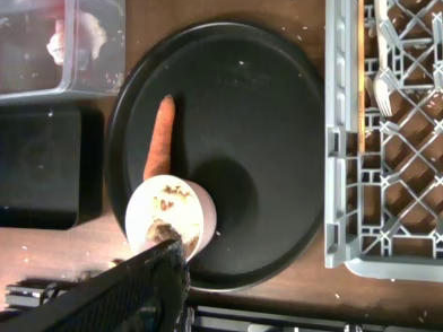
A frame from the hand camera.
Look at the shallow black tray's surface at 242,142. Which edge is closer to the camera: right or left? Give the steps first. Normal (right, down, forward): [-0.57, 0.03, -0.82]
Result: Right
